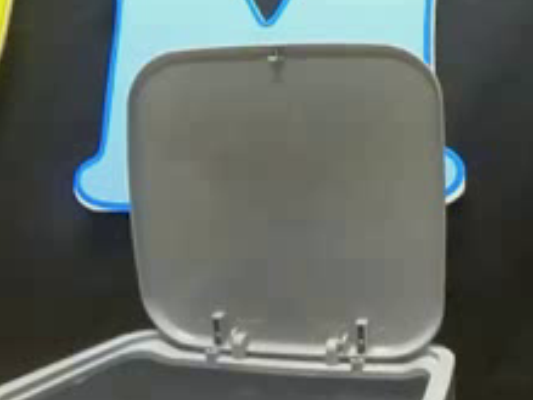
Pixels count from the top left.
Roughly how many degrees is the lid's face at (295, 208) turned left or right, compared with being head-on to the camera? 18 degrees left
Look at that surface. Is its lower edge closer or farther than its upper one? farther
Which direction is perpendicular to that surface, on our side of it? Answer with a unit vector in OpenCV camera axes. (-0.34, 0.18, -0.92)
